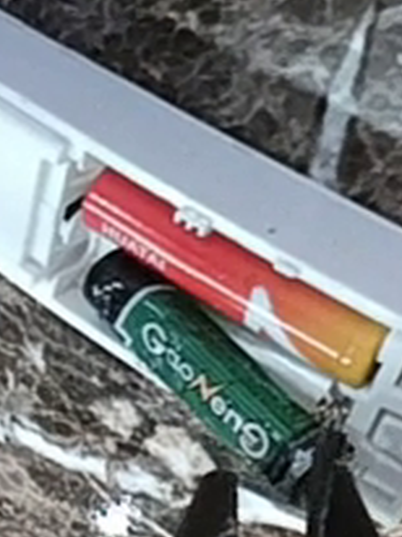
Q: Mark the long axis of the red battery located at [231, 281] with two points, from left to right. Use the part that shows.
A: [89, 191] and [376, 366]
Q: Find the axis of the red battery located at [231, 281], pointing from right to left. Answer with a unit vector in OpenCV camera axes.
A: [-0.79, -0.49, 0.37]
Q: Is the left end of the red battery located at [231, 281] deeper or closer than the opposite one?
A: Deeper
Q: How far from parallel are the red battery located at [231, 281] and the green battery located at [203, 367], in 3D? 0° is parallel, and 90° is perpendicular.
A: 13°
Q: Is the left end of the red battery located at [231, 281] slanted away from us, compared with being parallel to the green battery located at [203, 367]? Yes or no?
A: No
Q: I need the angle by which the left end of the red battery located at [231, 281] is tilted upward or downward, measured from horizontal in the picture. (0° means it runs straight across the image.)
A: Up by 31°
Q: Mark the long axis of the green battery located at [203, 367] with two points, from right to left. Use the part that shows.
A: [311, 470] and [98, 261]
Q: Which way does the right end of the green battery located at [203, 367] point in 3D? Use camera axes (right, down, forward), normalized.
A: [0.63, 0.59, -0.51]
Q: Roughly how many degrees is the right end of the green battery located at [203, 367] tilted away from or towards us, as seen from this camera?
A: Towards by 27°
